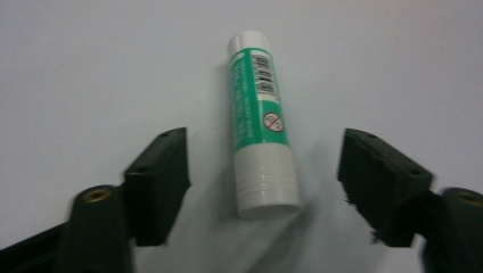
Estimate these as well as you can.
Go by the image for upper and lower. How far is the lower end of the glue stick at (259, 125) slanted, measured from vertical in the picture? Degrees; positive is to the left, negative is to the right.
-7
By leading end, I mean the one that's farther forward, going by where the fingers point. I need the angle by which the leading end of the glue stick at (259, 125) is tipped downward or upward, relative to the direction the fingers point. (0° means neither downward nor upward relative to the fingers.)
44° upward
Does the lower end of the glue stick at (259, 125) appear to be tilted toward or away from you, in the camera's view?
toward me
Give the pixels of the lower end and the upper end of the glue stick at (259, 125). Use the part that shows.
(271, 218) and (247, 31)
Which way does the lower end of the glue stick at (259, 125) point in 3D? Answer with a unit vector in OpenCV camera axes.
(0.08, 0.87, -0.48)
